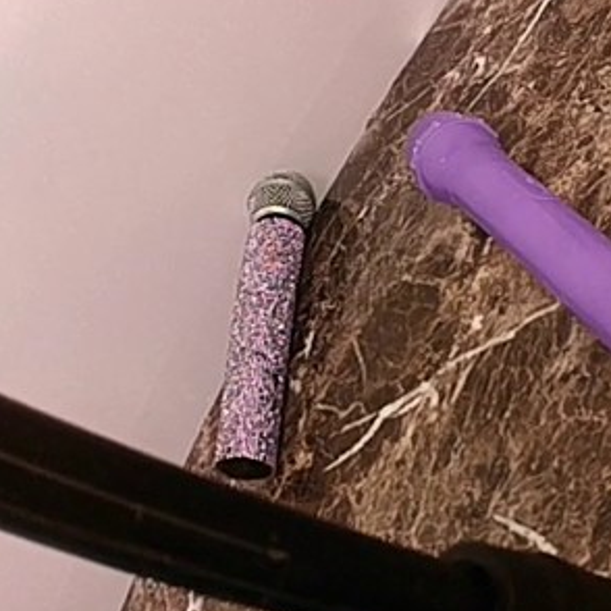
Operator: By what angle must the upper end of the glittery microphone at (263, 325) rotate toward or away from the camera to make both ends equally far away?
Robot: turn it 37 deg toward the camera
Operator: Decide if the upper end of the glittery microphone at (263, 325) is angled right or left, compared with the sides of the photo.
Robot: right
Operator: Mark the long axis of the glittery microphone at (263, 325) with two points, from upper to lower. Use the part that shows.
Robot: (289, 172) and (243, 479)
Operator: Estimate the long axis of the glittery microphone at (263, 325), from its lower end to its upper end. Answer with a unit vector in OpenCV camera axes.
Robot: [0.09, -0.80, 0.60]
